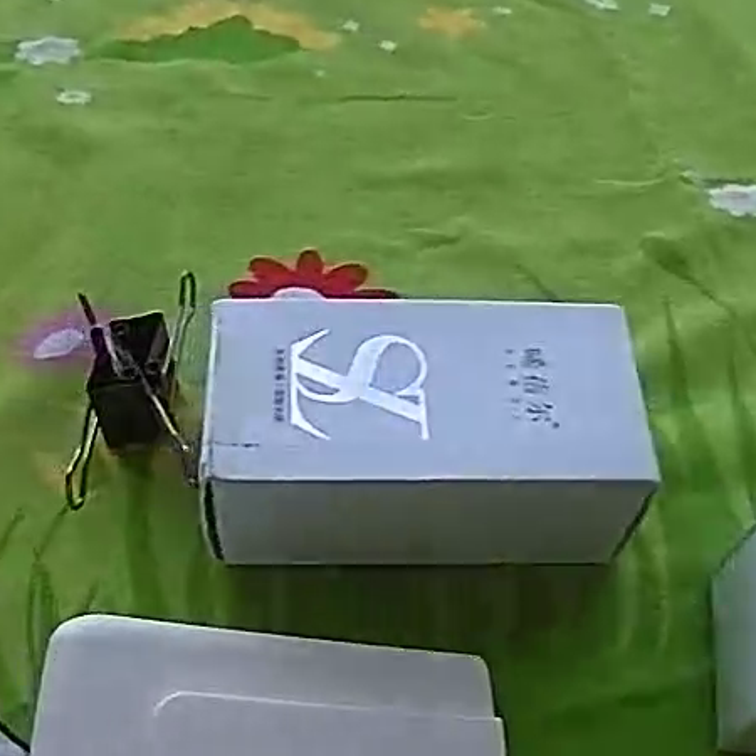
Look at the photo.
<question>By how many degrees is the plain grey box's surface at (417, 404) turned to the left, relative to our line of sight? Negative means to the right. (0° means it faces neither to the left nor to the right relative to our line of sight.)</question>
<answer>-8</answer>
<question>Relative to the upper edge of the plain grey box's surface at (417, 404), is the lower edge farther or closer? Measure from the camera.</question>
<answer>closer</answer>
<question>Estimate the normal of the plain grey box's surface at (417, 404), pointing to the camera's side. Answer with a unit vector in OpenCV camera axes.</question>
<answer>[0.08, -0.55, -0.83]</answer>
